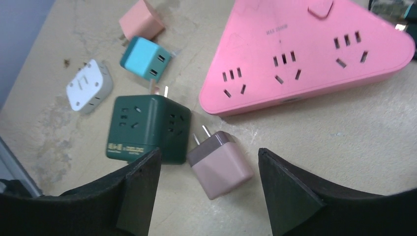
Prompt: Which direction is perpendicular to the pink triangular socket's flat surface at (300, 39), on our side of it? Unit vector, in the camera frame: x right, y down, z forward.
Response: x=-0.40, y=-0.03, z=-0.92

